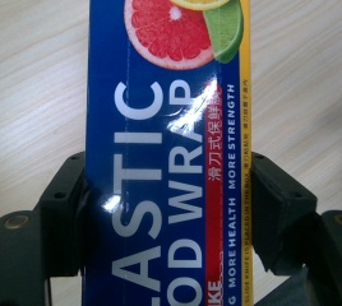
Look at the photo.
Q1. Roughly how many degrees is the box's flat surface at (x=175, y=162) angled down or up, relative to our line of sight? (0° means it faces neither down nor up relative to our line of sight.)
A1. Up by 4°.

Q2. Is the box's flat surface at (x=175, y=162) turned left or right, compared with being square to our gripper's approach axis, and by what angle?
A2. Right by 1°.

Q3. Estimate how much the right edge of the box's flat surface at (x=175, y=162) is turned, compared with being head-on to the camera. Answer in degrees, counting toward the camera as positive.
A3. -9

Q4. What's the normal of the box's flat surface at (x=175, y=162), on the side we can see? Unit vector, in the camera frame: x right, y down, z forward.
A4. x=0.14, y=-0.10, z=-0.98

